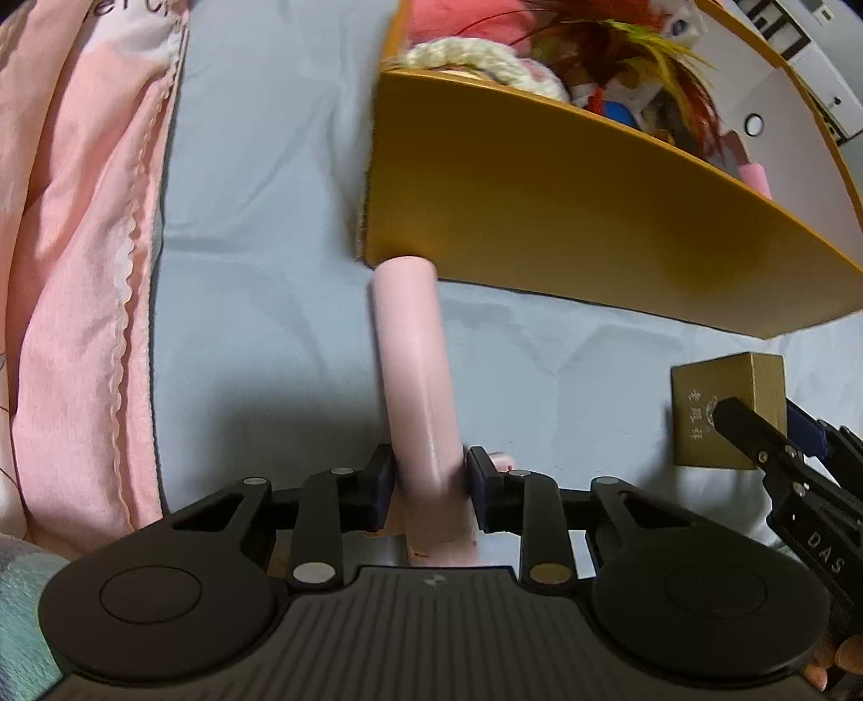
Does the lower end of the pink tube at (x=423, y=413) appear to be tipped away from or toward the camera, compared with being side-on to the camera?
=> Toward the camera
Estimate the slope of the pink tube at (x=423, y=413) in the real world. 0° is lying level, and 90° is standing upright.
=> 7°
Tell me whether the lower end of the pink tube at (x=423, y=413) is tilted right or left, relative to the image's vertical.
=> Right
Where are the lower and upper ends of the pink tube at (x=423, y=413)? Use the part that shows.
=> (x=447, y=568) and (x=400, y=257)
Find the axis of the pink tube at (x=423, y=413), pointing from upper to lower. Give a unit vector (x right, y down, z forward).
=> [0.15, 0.95, -0.28]
